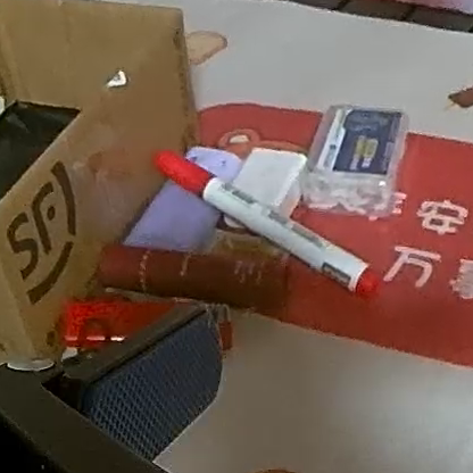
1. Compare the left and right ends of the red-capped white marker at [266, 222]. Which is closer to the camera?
Right.
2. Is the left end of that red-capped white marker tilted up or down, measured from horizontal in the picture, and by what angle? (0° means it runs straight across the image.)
31° up.
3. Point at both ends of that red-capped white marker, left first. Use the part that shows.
[156, 155] and [378, 287]
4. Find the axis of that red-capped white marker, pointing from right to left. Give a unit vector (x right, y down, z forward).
[-0.77, -0.47, 0.44]
